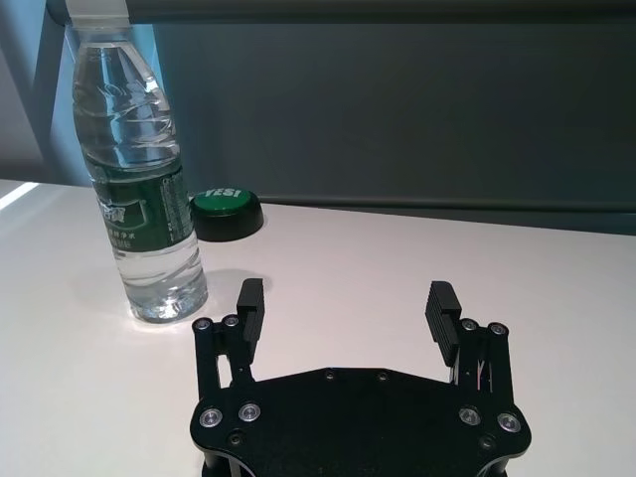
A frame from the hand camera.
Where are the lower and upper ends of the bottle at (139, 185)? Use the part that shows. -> (174, 320) and (100, 27)
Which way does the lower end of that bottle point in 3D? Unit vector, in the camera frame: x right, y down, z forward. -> (0.03, 0.89, 0.45)
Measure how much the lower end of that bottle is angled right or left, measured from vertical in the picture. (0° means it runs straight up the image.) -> 14° right
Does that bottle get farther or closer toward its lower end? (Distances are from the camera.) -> farther
